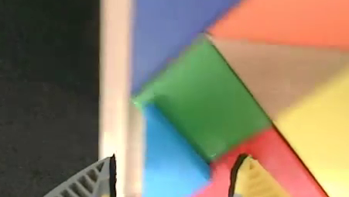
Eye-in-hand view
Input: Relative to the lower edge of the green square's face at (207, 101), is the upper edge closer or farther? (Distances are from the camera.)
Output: closer
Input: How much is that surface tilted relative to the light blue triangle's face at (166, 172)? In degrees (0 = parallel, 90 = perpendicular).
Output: 2 deg
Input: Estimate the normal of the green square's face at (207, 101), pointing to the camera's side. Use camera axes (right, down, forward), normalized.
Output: [-0.17, 0.22, -0.96]
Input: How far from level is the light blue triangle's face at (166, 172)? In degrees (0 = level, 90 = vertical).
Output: 1 deg
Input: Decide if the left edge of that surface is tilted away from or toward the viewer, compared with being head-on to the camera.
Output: away from the viewer
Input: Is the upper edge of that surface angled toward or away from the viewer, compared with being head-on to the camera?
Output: toward the viewer
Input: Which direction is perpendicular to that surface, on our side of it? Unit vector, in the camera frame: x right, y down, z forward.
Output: [-0.19, 0.25, -0.95]
